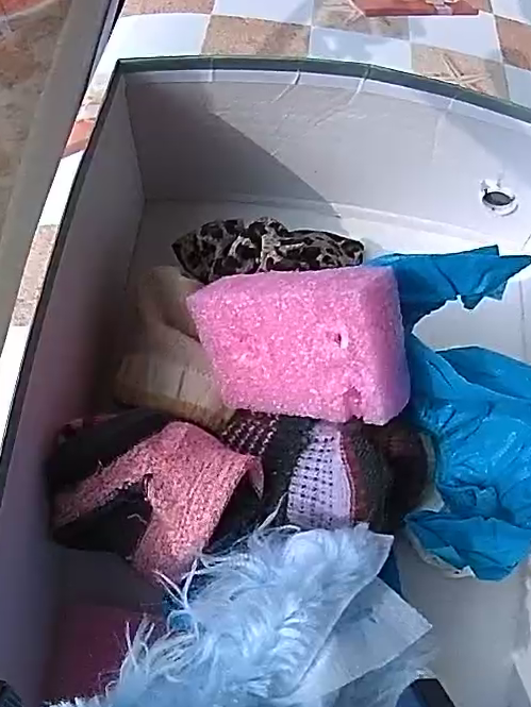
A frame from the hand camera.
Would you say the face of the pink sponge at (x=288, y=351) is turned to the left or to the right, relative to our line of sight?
left
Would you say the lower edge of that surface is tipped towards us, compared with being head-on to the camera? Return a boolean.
false
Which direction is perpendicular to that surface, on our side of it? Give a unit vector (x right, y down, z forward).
x=-0.56, y=0.45, z=-0.70
